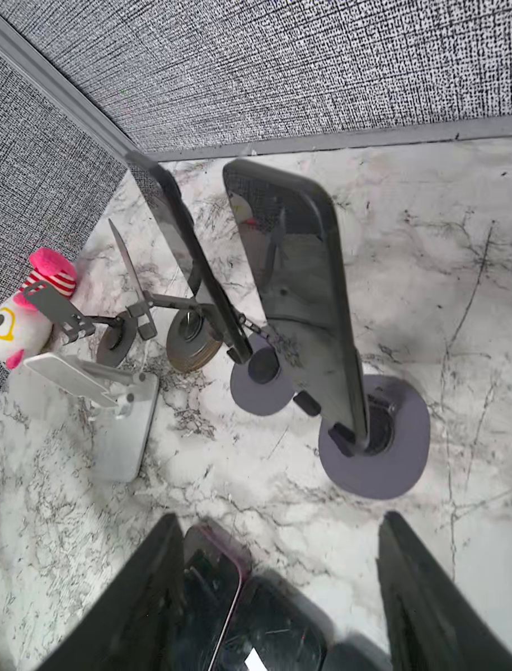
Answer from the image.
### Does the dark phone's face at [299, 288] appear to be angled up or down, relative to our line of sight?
Down.

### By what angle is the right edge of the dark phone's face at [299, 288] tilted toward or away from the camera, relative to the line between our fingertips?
Toward the camera by 52°.

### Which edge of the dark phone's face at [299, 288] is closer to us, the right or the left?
The right edge.

